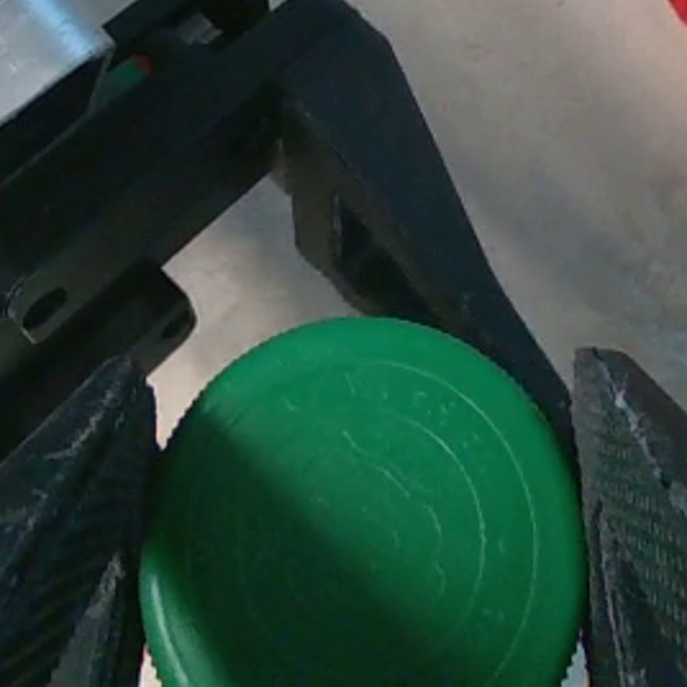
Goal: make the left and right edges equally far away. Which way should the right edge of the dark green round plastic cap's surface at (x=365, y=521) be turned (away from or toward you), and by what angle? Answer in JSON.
{"turn": "toward", "degrees": 2}

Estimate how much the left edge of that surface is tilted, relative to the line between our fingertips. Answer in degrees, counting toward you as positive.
3

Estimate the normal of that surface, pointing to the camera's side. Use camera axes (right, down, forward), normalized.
[0.02, -0.25, -0.97]

